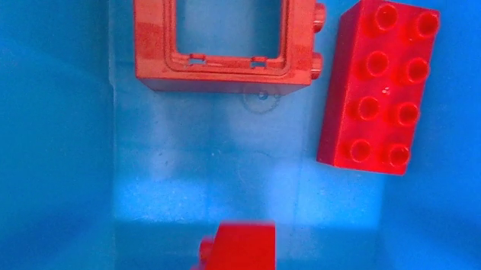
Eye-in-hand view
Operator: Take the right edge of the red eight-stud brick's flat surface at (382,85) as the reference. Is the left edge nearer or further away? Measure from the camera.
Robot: nearer
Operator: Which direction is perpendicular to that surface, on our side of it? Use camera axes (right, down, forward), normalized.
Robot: [0.07, 0.05, -1.00]
